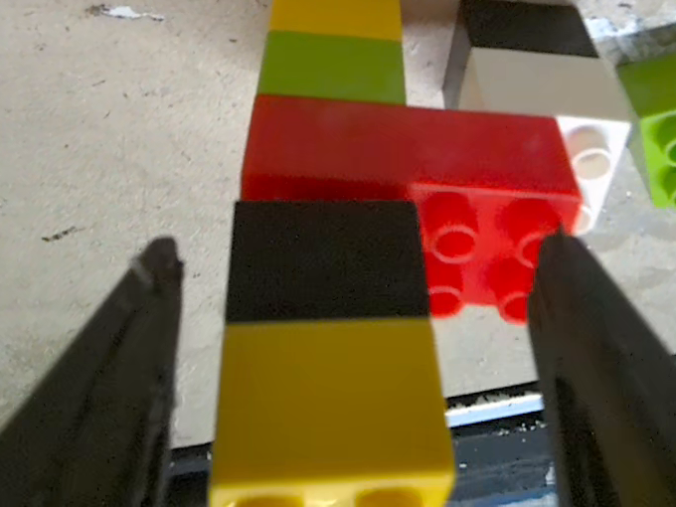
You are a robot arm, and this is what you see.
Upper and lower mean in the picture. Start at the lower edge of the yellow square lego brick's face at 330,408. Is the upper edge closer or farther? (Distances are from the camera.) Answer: farther
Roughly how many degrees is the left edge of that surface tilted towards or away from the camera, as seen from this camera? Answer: 2 degrees towards
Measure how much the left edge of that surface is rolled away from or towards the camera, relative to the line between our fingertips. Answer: 4 degrees towards
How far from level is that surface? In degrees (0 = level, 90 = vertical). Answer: 81 degrees
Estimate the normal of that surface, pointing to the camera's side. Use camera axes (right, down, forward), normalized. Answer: x=0.04, y=-0.45, z=-0.89
